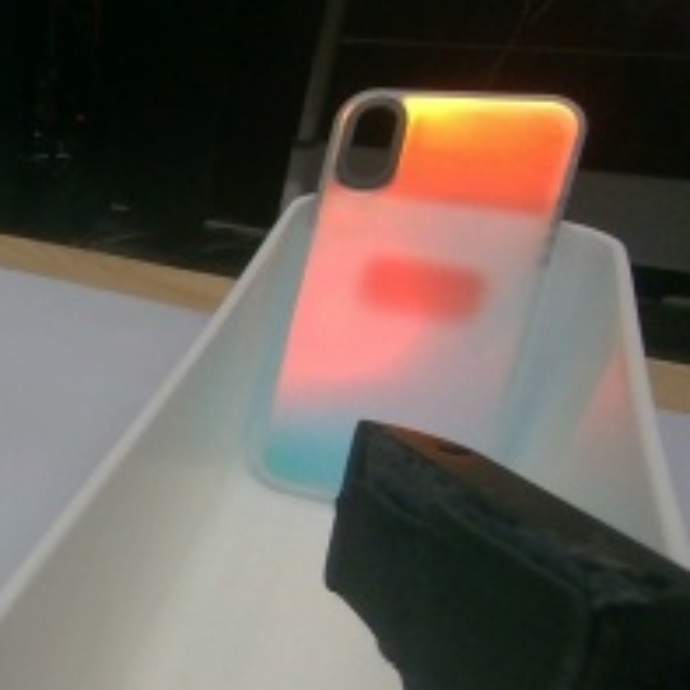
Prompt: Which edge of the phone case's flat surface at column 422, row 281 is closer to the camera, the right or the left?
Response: The left edge

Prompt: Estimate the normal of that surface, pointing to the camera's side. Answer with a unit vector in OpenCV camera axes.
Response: (0.13, -0.02, -0.99)

